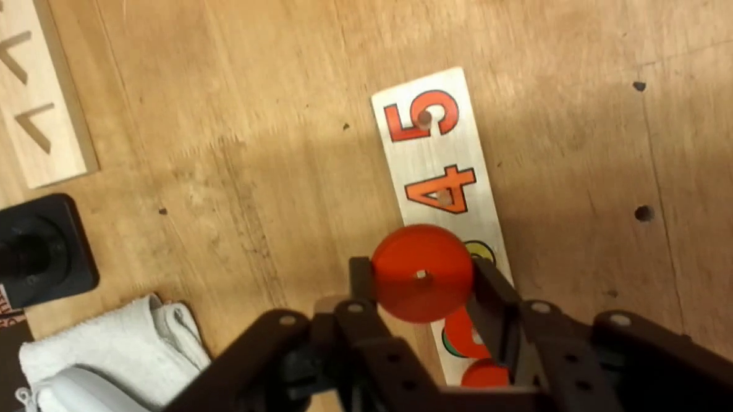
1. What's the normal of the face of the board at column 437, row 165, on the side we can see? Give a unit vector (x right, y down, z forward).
(-0.18, 0.13, -0.98)
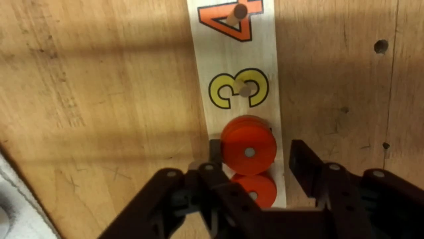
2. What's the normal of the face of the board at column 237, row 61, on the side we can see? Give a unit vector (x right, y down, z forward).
(-0.02, 0.30, -0.95)
